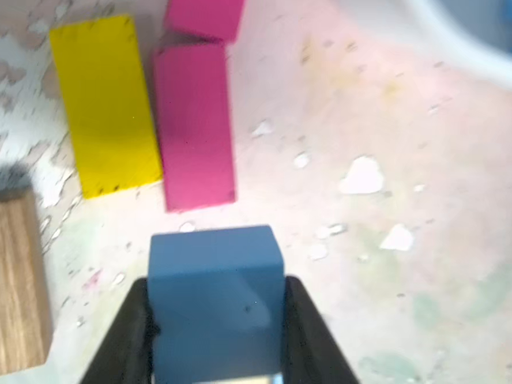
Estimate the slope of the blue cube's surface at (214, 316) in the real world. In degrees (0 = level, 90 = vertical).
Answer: 9°
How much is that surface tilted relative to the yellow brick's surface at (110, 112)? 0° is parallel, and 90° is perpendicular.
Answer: 10°
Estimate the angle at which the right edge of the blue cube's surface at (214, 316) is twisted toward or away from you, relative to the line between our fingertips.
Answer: away by 3°
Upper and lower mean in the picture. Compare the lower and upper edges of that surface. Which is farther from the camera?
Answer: lower
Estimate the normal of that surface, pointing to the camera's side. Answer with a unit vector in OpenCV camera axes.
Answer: x=0.14, y=0.38, z=-0.91
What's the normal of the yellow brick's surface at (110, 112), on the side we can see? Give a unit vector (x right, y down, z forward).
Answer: x=0.31, y=0.32, z=-0.90
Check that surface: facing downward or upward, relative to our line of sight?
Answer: down
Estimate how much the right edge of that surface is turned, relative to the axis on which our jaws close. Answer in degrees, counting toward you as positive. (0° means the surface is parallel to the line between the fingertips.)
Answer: -12
